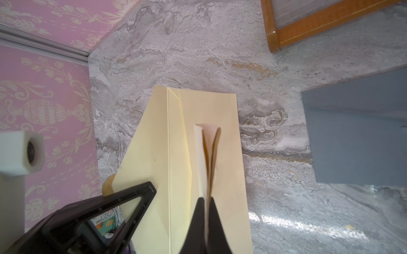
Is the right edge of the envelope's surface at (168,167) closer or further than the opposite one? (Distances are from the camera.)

further

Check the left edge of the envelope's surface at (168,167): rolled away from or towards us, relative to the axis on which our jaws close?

towards

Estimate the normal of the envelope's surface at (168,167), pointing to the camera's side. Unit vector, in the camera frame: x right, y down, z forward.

x=0.48, y=-0.18, z=-0.86

